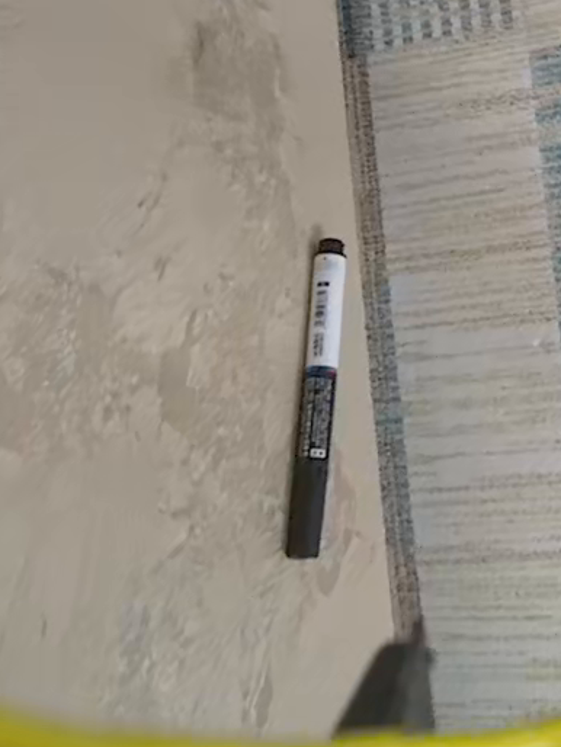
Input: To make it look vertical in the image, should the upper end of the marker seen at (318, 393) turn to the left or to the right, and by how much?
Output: turn it left by 6 deg
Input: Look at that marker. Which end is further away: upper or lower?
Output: upper
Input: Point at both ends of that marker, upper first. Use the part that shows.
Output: (333, 238) and (302, 558)
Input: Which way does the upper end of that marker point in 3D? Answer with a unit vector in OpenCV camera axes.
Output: x=0.09, y=-0.97, z=0.24
